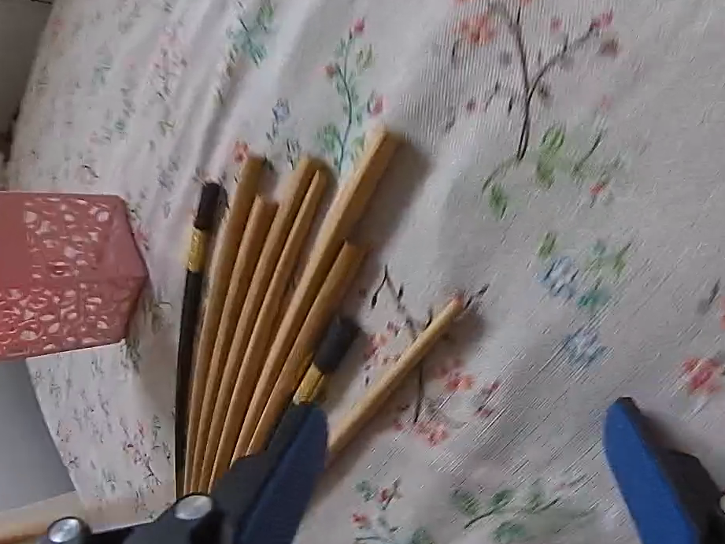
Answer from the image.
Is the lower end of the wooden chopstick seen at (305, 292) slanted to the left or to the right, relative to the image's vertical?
Left
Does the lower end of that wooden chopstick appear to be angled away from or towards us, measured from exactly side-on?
Away
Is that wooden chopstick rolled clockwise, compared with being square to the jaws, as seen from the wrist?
Yes
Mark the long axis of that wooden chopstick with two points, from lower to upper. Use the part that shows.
(236, 458) and (388, 131)
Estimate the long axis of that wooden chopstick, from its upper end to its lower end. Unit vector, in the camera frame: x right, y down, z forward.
x=-0.43, y=0.80, z=0.42
